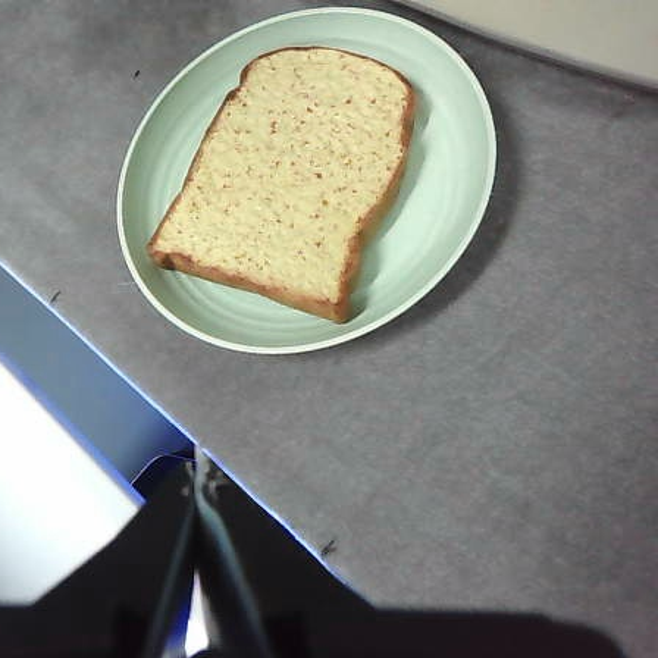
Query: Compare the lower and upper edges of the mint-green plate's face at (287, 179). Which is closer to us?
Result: The lower edge
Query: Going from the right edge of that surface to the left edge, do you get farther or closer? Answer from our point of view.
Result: Farther
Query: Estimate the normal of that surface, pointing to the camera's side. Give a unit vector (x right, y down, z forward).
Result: [-0.14, -0.34, -0.93]
